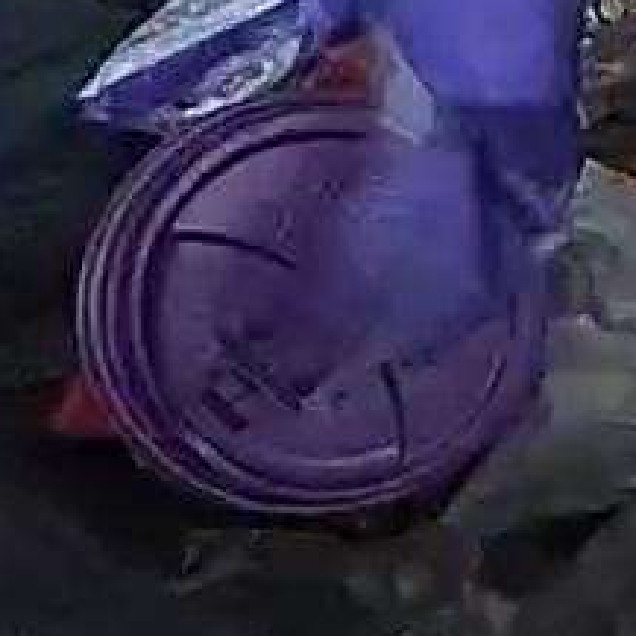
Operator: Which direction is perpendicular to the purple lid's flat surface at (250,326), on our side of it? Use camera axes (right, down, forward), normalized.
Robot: (-0.11, 0.02, -0.99)
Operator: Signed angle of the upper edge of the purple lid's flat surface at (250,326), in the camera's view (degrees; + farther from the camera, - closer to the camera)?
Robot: -2
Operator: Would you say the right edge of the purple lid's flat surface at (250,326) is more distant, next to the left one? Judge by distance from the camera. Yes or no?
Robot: no
